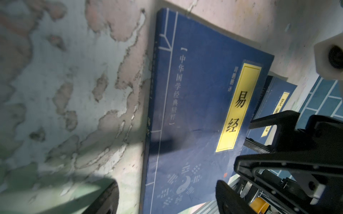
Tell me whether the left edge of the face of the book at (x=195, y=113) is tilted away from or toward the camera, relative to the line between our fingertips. toward
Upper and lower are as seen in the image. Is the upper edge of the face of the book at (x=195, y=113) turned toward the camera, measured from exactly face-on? yes
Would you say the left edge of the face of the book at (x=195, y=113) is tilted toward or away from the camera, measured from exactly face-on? toward
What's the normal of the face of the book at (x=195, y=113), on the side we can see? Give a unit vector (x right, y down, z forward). x=0.48, y=0.29, z=-0.82
